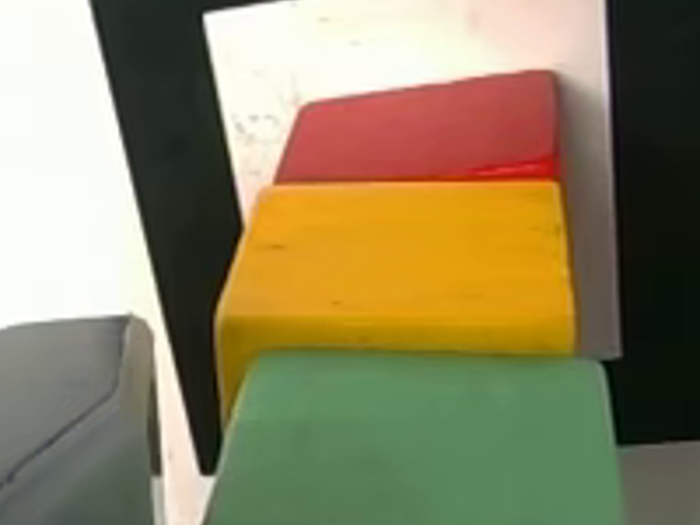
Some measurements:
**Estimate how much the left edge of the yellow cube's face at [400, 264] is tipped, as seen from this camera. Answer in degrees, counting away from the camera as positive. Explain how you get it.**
Normal (right, down, forward): (-0.03, -0.90, -0.43)
Result: 2

